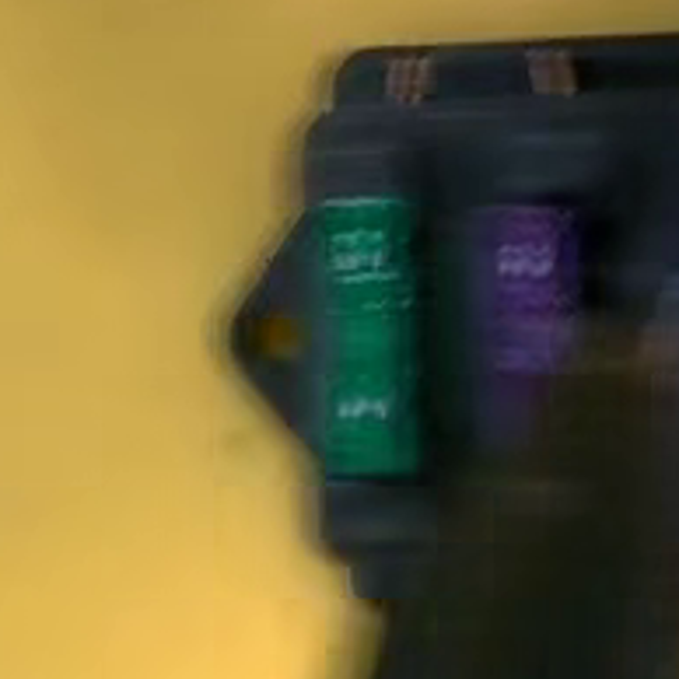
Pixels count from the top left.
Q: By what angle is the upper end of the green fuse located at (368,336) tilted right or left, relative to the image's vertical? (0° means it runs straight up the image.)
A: left by 2 degrees
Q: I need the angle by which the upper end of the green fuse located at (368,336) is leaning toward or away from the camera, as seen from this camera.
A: toward the camera by 1 degree
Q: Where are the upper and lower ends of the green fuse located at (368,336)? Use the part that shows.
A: (363,196) and (373,477)
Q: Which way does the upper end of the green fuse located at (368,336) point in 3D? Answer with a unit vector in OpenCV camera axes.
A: [-0.05, -1.00, -0.03]
